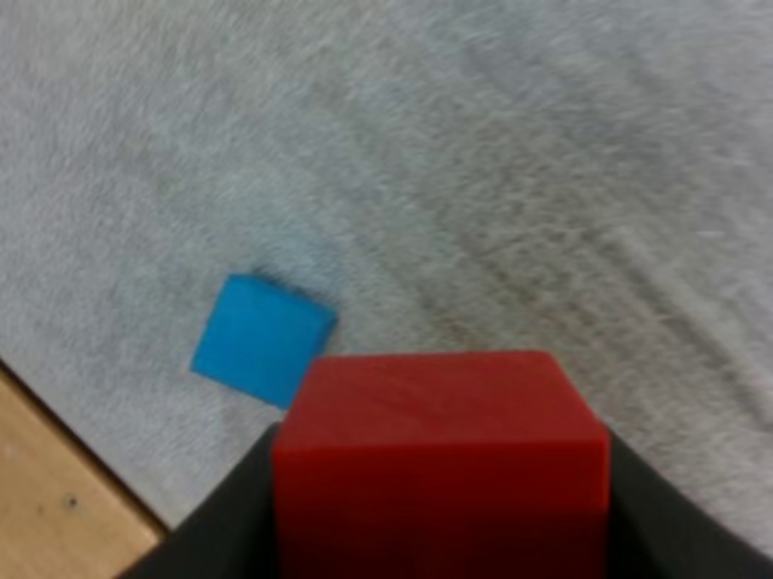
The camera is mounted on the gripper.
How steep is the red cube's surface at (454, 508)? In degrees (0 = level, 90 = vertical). 7 deg
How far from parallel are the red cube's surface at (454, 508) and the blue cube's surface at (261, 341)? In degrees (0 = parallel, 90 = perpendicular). 8 deg
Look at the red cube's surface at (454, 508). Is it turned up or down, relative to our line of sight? down
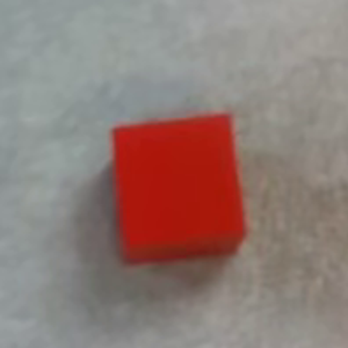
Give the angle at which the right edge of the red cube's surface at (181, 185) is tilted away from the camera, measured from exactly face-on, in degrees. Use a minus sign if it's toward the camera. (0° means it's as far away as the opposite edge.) 3
